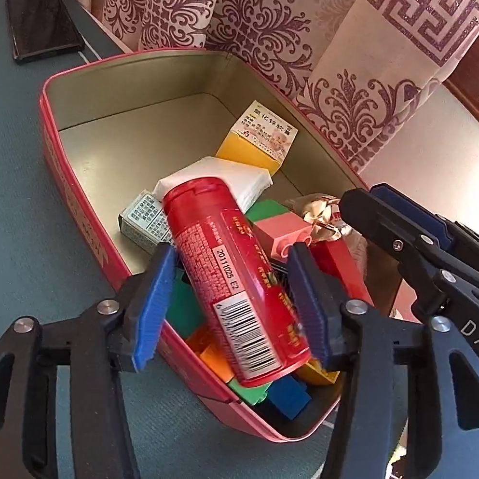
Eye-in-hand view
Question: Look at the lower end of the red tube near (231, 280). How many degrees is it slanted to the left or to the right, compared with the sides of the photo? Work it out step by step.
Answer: Ends: lower (280, 376); upper (186, 182)
Result: 26° to the right

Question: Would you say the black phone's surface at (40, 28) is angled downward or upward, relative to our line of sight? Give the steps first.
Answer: Normal (right, down, forward): x=0.41, y=-0.37, z=-0.84
Result: upward

